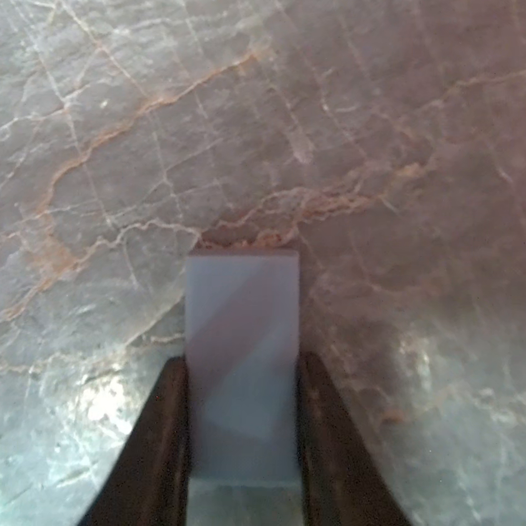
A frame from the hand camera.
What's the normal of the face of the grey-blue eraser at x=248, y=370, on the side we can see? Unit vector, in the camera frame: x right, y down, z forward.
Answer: [-0.02, 0.21, -0.98]
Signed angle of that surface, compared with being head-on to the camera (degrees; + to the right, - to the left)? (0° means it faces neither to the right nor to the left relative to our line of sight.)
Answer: -3
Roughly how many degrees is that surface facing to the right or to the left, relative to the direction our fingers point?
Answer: left by 4°
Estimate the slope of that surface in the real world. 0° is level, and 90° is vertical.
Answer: 2°
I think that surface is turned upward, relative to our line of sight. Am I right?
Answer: no
